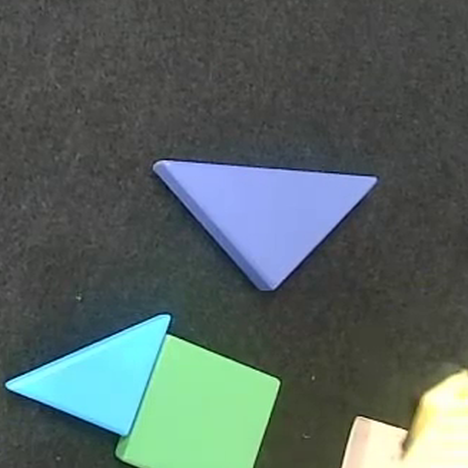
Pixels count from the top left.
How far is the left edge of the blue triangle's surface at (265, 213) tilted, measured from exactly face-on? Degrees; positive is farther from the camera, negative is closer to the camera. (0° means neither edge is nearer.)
-28
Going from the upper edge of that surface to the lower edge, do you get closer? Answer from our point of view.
yes
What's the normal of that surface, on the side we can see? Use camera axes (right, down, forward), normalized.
(0.43, -0.11, -0.90)
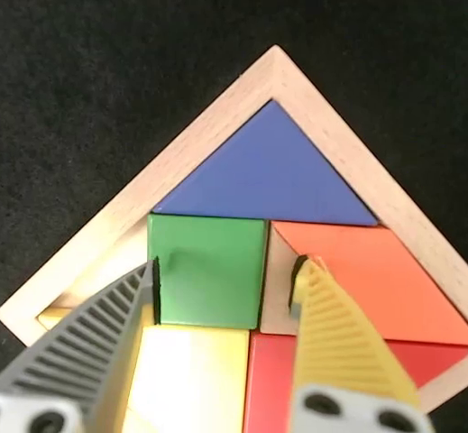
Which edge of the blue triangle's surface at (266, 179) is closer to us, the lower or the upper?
upper
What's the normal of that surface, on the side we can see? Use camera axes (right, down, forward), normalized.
(0.05, 0.24, -0.97)
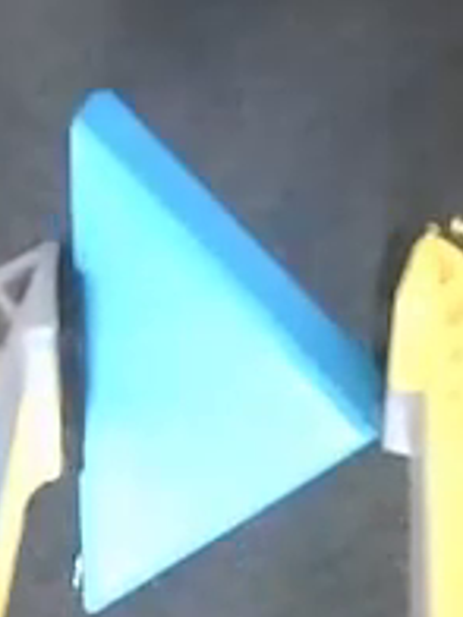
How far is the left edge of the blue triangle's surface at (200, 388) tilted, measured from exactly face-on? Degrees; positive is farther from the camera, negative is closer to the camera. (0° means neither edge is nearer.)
15
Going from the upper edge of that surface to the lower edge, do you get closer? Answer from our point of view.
no
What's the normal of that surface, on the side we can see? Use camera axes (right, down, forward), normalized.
(-0.21, 0.44, -0.88)
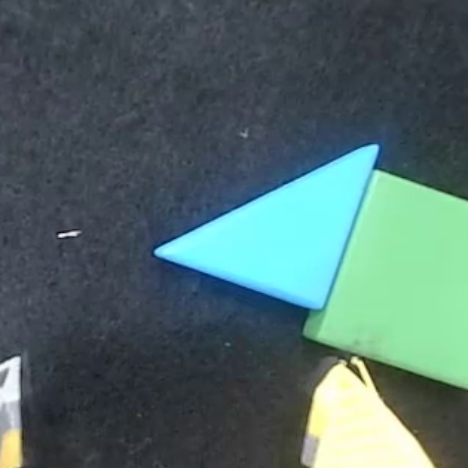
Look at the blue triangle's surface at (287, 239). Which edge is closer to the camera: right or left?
left
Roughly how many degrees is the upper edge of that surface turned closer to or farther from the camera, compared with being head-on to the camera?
1 deg closer
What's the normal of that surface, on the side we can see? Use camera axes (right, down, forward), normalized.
(0.29, 0.00, -0.96)
